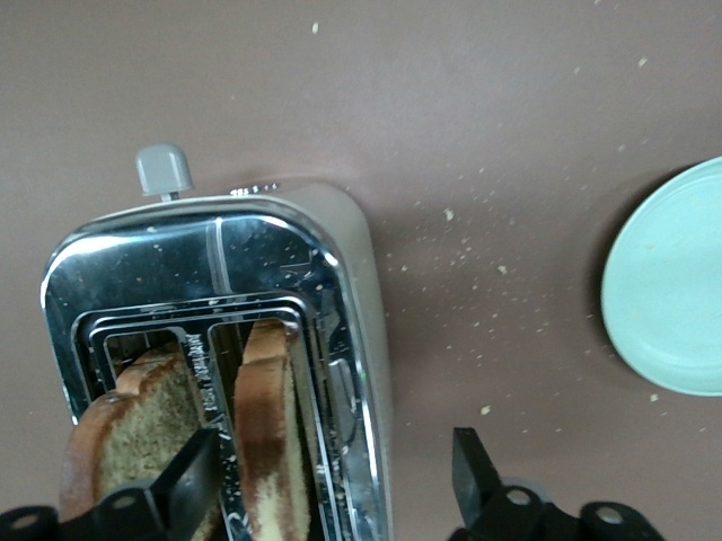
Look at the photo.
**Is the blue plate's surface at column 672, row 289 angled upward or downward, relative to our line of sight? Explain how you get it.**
Normal (right, down, forward): x=-0.03, y=0.24, z=-0.97
Result: Downward

